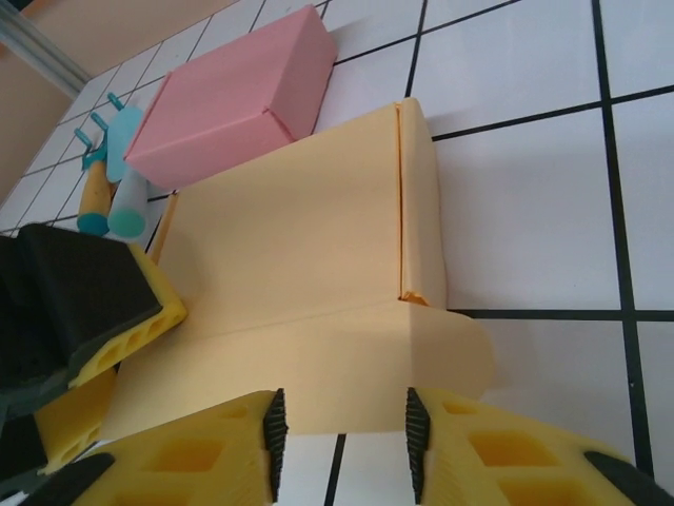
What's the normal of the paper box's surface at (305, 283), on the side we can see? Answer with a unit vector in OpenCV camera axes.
x=-0.48, y=-0.47, z=-0.74
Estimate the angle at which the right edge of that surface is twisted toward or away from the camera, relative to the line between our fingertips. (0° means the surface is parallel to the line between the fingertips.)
toward by 27 degrees
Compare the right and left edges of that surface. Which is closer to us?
right
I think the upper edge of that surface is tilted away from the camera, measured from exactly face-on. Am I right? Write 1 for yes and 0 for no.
1
